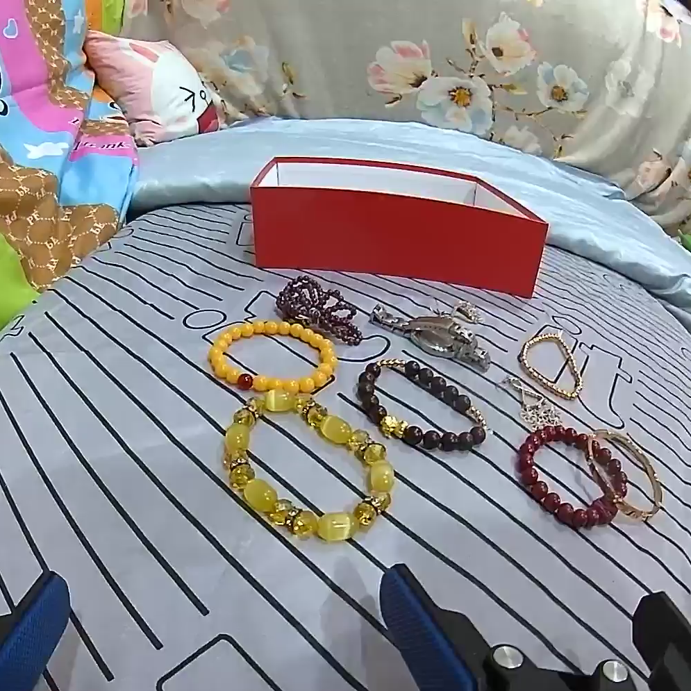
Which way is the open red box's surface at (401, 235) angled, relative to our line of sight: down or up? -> Down
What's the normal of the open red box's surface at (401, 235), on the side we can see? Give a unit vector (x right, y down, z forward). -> (0.01, 0.55, -0.83)
